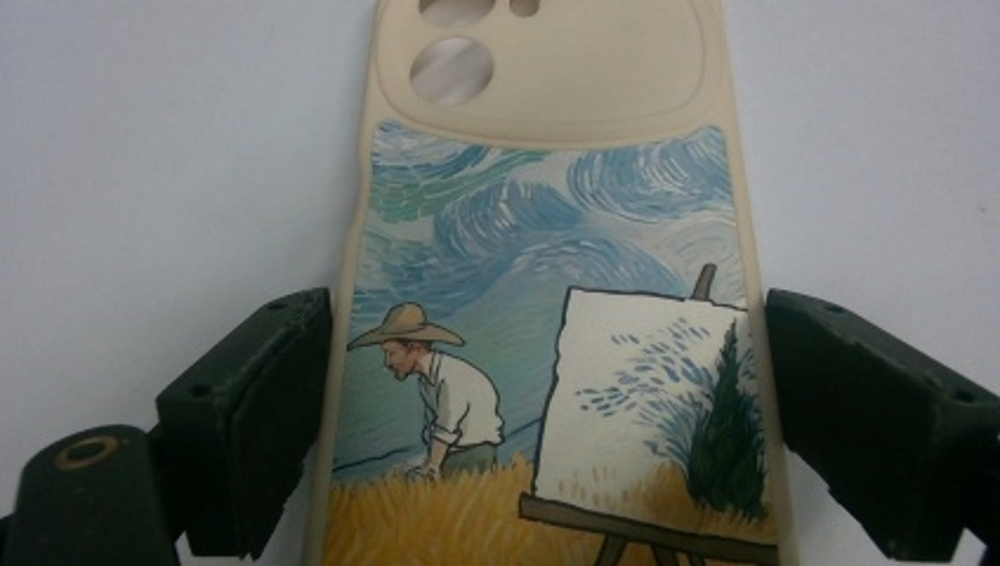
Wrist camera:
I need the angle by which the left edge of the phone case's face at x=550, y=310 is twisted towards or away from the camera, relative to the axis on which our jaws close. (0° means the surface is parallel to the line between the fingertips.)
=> Away by 1°
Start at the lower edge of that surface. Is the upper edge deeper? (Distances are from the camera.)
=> Yes
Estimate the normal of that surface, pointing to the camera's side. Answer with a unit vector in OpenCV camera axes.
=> (-0.02, -0.34, -0.94)
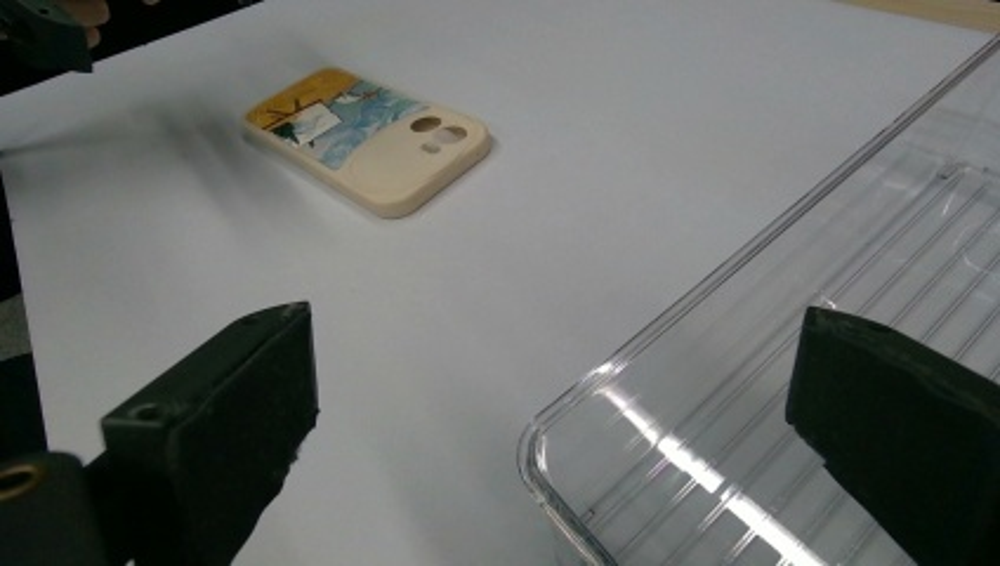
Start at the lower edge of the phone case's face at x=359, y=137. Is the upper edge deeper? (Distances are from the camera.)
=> Yes
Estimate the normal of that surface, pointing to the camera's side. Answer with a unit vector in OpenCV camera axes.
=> (-0.15, -0.57, -0.81)
